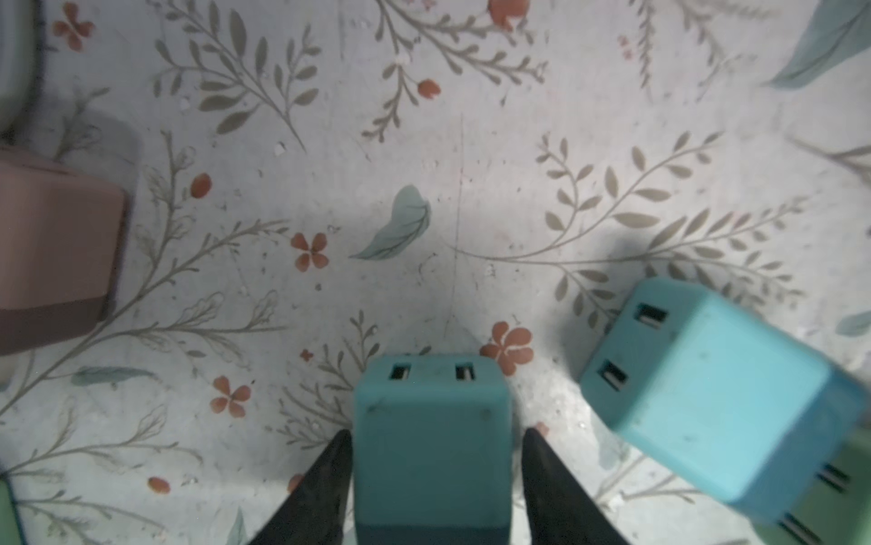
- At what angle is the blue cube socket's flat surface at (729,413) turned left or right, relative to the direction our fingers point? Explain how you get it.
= Normal (right, down, forward): x=-0.10, y=0.10, z=-0.99
Fingers: x=-0.01, y=-0.45, z=0.89
Result: left by 7°
